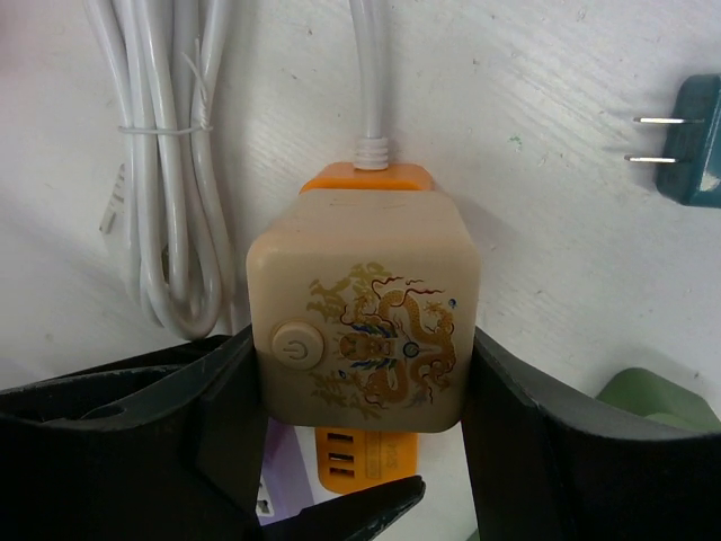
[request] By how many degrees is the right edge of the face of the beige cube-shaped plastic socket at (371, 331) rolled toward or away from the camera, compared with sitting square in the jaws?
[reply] 0°.
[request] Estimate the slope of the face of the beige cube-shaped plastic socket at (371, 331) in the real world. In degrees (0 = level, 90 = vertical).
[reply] 12°.
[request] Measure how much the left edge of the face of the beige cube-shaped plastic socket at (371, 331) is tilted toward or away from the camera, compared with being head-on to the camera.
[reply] 0°.
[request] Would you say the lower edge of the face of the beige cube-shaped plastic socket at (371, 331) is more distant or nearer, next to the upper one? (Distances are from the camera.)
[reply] More distant.
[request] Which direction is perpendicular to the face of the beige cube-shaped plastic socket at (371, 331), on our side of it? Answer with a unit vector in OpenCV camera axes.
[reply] (-0.03, 0.31, -0.95)
